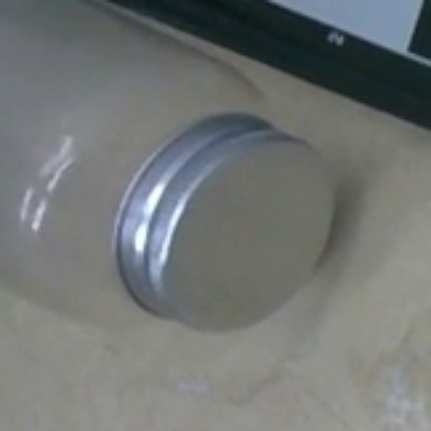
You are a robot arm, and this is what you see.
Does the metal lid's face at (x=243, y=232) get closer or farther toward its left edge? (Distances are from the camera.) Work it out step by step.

Normal (right, down, forward): x=0.73, y=0.35, z=-0.58
Result: closer

